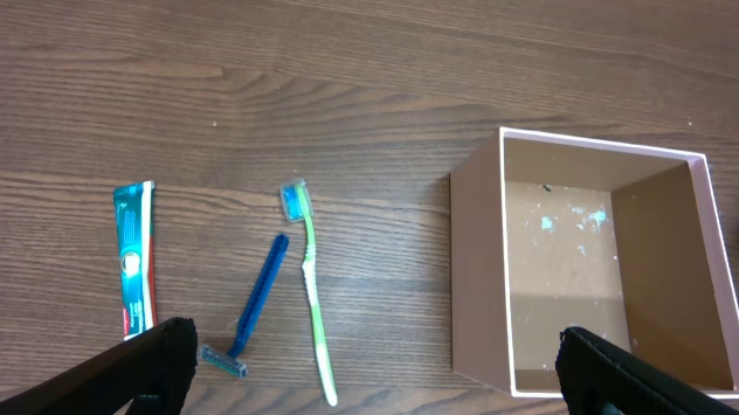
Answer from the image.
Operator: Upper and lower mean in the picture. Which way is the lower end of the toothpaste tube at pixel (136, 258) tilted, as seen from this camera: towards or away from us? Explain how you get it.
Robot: Ends: lower (142, 336); upper (130, 181)
Axis, upper to lower (right, down, forward): x=0.25, y=0.93, z=-0.29
Result: towards us
